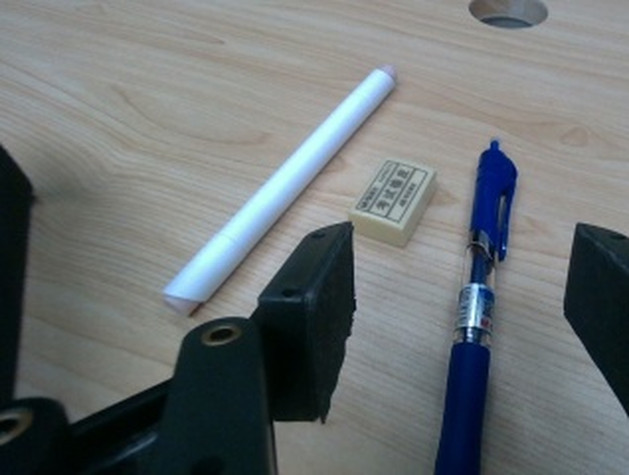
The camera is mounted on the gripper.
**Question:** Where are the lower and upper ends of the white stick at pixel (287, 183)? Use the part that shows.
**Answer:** (174, 307) and (393, 68)

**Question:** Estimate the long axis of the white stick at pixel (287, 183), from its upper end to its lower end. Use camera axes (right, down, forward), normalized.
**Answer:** [-0.55, 0.72, -0.42]

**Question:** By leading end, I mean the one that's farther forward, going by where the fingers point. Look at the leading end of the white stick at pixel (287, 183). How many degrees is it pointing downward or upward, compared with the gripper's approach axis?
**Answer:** Up by 35°

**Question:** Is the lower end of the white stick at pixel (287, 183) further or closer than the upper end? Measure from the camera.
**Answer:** Closer

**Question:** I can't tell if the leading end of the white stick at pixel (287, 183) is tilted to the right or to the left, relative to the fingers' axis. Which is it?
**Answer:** Right

